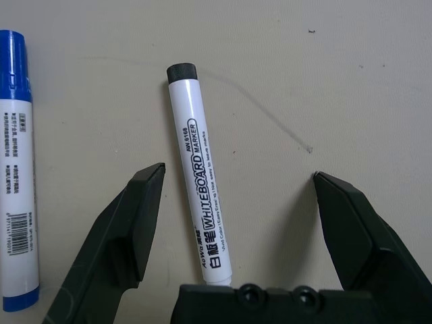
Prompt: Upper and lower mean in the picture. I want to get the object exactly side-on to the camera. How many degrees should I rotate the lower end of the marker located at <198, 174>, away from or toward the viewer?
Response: turn it toward the viewer by 7°

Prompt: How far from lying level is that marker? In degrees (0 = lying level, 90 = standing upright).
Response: 4°

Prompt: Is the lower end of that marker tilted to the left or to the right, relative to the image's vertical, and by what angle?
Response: right by 10°

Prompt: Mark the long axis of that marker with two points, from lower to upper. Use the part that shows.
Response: <219, 287> and <178, 63>

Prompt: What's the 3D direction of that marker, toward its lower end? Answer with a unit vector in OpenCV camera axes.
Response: x=0.17, y=0.98, z=0.07

